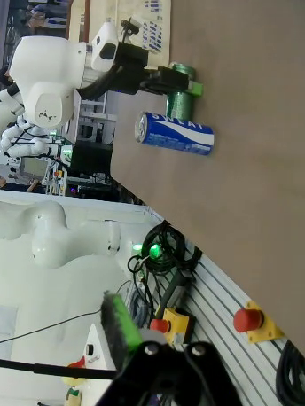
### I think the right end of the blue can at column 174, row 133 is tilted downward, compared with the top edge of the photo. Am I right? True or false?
True.

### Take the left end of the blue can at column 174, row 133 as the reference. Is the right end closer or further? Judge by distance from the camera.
Further.

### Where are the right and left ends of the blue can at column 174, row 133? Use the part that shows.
column 213, row 143 and column 135, row 125

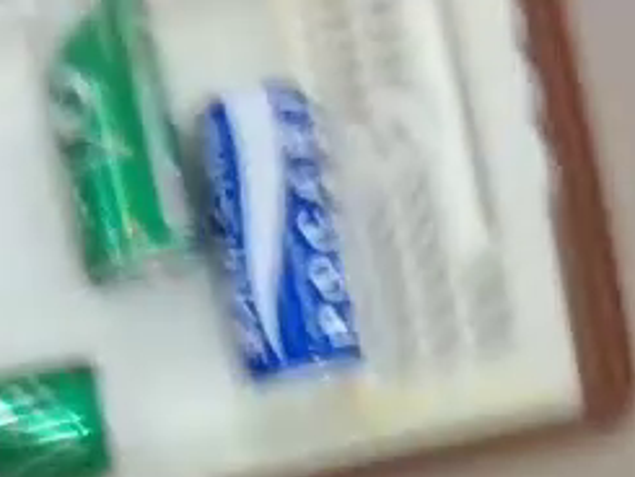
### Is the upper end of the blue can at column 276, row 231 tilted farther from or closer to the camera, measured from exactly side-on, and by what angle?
Farther from the camera by 12 degrees.

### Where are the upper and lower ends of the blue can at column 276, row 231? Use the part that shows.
column 247, row 88 and column 307, row 375

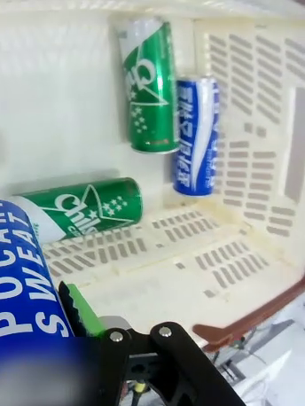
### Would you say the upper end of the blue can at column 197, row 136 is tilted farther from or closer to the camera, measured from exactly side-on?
Closer to the camera.

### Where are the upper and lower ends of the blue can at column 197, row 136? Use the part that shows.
column 198, row 76 and column 191, row 196

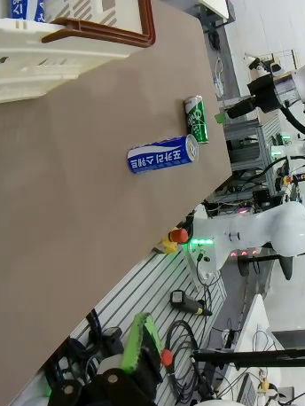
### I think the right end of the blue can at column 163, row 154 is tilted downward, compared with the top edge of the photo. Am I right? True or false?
False.

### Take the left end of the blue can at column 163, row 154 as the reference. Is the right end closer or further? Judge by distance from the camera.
Closer.

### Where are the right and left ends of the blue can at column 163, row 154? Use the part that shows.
column 198, row 147 and column 127, row 161

